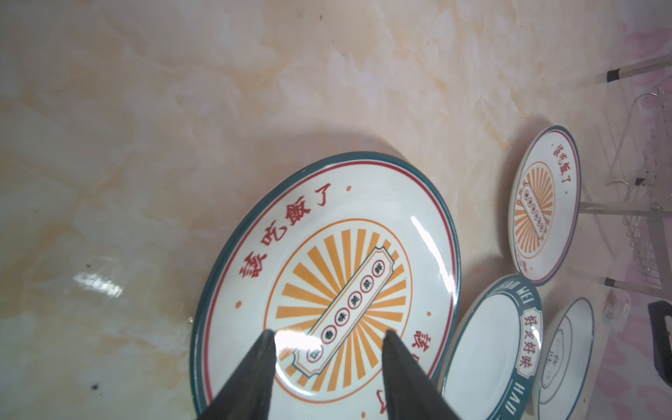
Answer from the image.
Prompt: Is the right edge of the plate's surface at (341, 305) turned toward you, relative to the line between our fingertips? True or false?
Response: false

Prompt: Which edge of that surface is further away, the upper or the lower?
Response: lower

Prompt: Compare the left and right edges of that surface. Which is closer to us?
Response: left

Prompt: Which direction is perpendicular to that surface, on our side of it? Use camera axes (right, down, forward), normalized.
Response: x=0.50, y=0.11, z=-0.86

